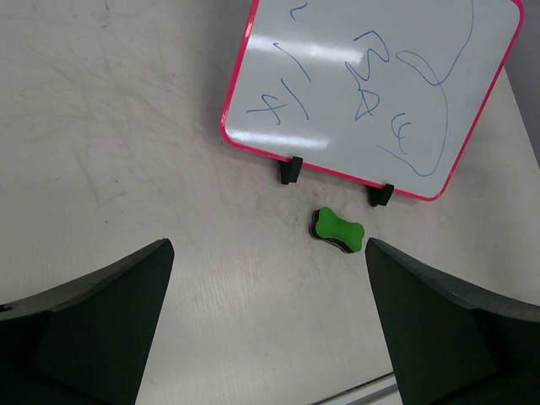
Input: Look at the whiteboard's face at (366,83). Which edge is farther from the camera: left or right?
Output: Right
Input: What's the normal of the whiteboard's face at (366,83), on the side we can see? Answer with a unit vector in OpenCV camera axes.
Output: [0.29, 0.35, -0.89]
